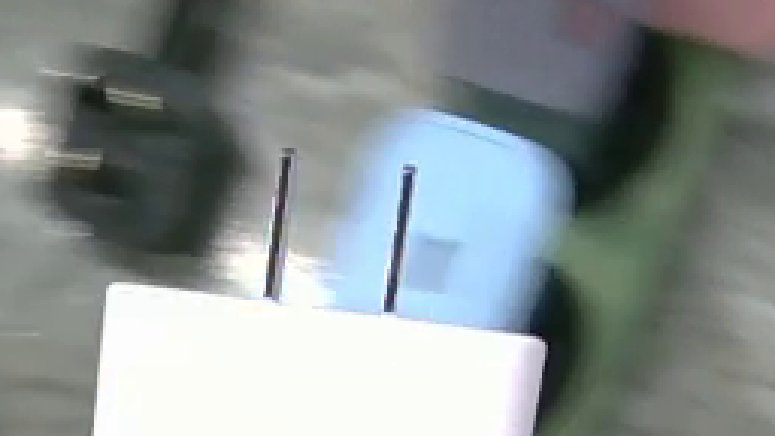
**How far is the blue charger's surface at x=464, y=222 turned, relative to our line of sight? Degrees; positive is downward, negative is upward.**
-17

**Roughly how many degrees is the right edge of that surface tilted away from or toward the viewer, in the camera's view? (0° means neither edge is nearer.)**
Toward by 3°

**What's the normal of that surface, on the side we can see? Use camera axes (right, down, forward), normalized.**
x=-0.12, y=-0.30, z=-0.95

